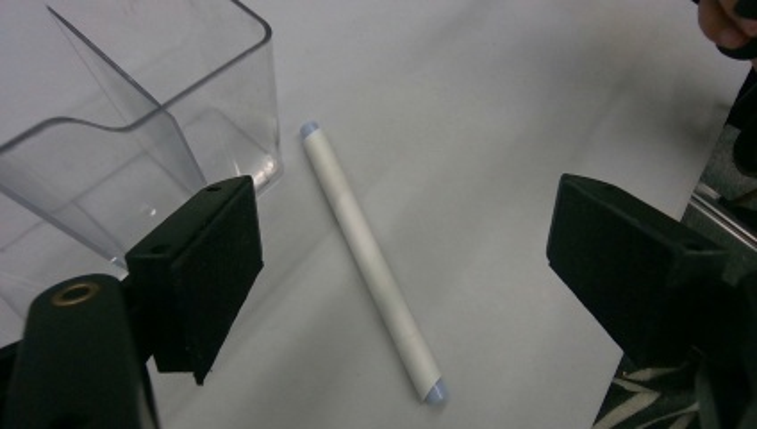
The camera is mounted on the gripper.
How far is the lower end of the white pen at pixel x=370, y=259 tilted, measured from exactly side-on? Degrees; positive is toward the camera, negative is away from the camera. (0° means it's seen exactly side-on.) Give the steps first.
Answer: Ends: lower x=440, y=404; upper x=304, y=124
Axis, upper to lower (right, down, forward): (0.44, 0.85, -0.28)
Result: 13
